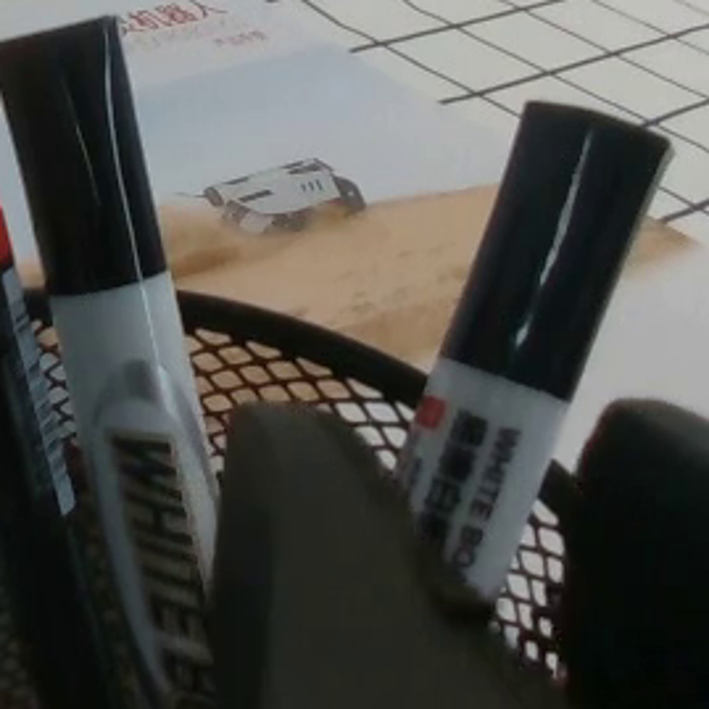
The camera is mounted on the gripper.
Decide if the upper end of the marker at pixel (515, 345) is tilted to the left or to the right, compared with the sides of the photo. To the right
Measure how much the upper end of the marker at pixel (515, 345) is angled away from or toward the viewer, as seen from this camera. 2° toward the viewer
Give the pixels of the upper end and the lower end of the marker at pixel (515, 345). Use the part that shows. (603, 114) and (429, 574)
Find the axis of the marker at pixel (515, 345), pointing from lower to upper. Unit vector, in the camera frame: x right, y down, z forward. (0.34, -0.94, -0.07)
